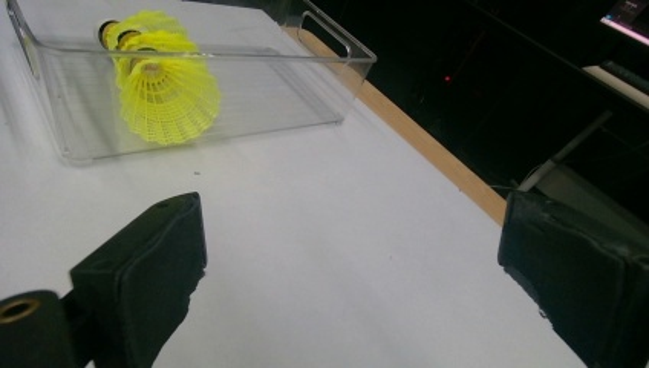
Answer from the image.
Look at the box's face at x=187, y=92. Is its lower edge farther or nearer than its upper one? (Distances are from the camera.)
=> Farther
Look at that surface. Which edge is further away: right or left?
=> Right
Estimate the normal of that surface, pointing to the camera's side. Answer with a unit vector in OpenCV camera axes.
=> x=0.54, y=0.77, z=-0.35
